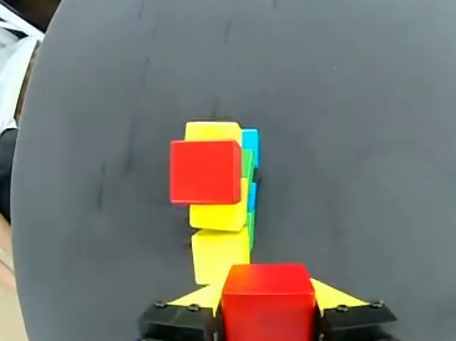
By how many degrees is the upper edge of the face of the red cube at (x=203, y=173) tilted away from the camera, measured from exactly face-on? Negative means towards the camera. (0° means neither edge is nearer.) 4
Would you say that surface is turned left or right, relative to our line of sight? left
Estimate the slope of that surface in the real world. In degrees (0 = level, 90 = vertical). 4 degrees
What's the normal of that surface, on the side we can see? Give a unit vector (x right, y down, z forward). x=-0.09, y=-0.08, z=-0.99
